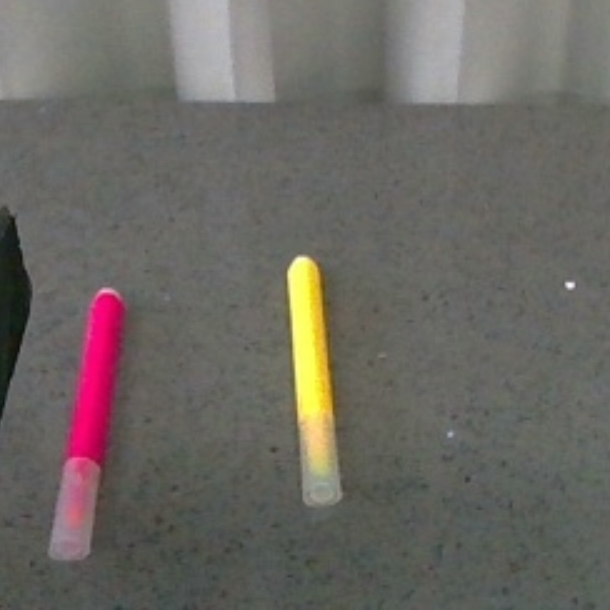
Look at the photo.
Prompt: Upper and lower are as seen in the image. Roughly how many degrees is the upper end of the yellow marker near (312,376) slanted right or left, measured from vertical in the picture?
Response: 5 degrees left

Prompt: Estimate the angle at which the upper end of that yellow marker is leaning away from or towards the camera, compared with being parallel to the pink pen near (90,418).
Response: 4 degrees towards

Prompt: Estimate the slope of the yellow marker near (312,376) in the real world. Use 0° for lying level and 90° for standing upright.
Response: 8 degrees

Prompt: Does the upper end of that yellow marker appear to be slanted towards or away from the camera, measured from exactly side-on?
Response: away

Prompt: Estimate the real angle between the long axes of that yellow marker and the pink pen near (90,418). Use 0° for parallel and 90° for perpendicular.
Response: 4 degrees

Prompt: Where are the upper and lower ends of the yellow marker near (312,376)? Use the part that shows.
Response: (302,256) and (322,506)

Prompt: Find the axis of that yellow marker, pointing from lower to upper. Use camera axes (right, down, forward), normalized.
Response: (-0.07, -0.78, 0.62)

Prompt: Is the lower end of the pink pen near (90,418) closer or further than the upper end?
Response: closer

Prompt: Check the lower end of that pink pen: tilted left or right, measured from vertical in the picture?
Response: left

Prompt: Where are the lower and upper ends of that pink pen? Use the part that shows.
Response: (68,559) and (110,288)

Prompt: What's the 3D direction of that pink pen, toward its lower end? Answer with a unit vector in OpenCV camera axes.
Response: (0.04, 0.75, -0.66)

